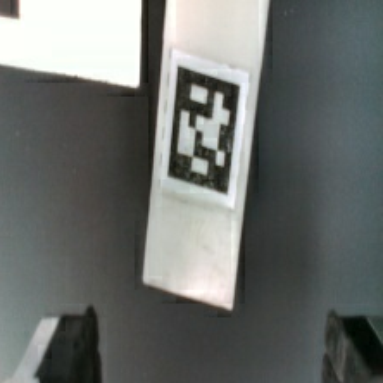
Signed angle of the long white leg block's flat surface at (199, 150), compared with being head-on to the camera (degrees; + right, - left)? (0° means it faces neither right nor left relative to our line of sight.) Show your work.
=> Normal (right, down, forward): x=0.00, y=0.16, z=-0.99
Result: 1
